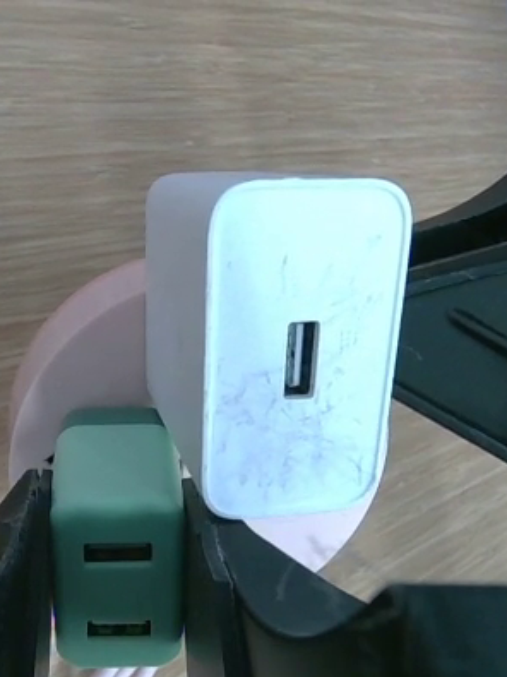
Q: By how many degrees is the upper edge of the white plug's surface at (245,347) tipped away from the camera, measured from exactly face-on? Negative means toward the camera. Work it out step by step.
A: Normal (right, down, forward): (0.28, 0.23, -0.93)
Result: -15
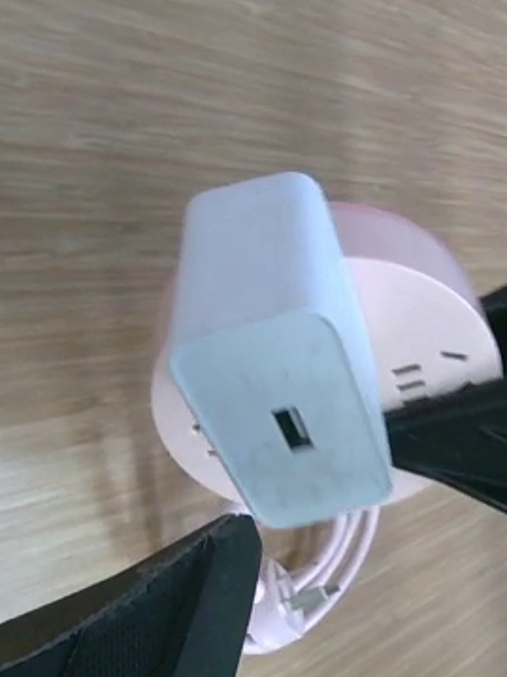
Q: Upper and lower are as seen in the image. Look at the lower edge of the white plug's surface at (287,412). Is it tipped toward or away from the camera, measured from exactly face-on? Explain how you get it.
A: Normal (right, down, forward): (-0.02, 0.55, -0.84)
Result: Away from the camera
